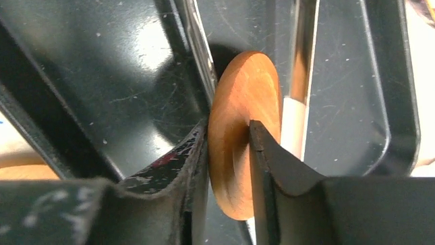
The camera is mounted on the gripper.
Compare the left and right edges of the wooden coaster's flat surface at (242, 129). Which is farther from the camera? right
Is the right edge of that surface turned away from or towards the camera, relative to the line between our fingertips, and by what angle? away by 59°
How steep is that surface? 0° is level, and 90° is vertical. 32°
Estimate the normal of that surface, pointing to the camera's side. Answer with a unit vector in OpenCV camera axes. [0.82, 0.06, -0.56]
